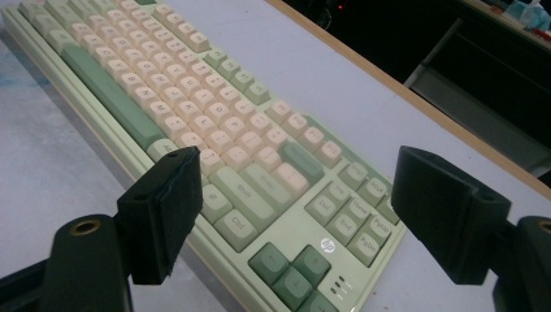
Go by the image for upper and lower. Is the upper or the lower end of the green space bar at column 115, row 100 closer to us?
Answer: The lower end.
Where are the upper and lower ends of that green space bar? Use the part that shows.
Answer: column 66, row 47 and column 155, row 144
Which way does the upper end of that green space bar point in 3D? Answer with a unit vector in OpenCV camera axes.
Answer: [-0.71, -0.65, 0.27]
